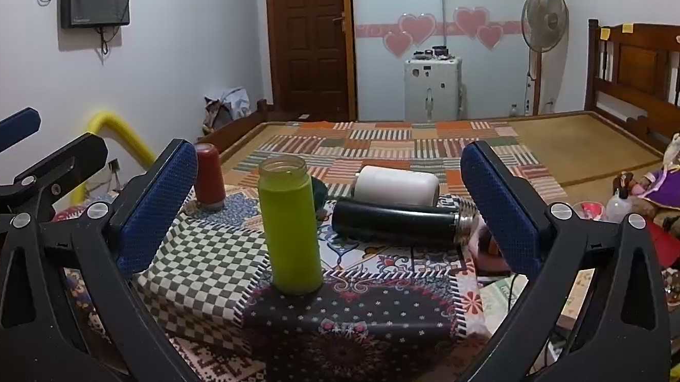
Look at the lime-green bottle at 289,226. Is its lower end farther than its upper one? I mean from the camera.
Yes.
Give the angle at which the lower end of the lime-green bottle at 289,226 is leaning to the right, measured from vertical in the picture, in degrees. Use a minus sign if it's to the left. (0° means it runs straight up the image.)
8
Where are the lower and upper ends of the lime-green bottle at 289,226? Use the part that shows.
299,294 and 281,156
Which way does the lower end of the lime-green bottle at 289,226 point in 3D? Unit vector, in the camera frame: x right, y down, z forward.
(0.06, 0.91, 0.42)
